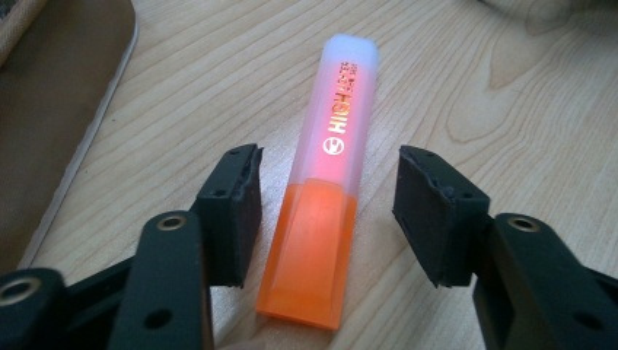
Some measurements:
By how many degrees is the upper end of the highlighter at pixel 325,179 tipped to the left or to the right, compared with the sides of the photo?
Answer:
Right by 12 degrees
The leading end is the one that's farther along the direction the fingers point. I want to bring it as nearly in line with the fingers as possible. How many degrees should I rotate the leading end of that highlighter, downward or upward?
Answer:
Turn it down by 41 degrees
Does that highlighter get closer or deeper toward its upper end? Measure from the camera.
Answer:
Deeper
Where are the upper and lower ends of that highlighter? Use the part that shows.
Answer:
354,36 and 295,321
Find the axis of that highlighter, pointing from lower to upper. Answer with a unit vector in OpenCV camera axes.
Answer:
x=0.20, y=-0.84, z=0.51
